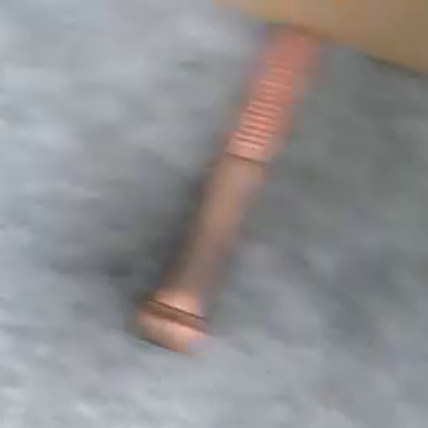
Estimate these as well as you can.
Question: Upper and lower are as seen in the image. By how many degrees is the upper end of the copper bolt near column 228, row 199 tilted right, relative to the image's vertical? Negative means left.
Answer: 23

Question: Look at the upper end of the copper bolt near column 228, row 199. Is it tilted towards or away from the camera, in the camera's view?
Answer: Away

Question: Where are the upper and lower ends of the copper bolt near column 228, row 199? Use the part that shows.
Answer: column 300, row 29 and column 164, row 346

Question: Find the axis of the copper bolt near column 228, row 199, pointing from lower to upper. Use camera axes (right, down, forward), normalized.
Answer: [0.35, -0.90, 0.26]

